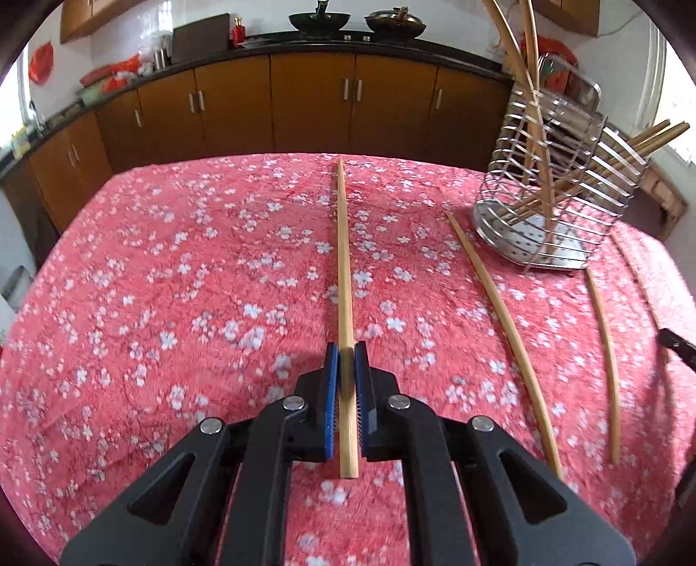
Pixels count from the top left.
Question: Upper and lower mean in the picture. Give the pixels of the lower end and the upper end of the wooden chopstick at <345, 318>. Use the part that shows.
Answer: <350, 478> and <341, 157>

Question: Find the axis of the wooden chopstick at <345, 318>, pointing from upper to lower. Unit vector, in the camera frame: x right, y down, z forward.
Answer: x=0.03, y=0.78, z=-0.62

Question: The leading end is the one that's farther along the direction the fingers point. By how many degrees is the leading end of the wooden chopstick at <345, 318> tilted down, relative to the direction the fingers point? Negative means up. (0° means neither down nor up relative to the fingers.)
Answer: -36

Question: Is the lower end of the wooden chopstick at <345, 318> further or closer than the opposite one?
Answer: closer

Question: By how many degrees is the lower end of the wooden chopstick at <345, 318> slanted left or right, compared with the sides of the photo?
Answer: 2 degrees right

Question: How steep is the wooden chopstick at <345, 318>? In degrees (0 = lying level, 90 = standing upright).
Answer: 0 degrees

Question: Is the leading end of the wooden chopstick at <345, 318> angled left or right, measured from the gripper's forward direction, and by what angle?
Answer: 2 degrees left

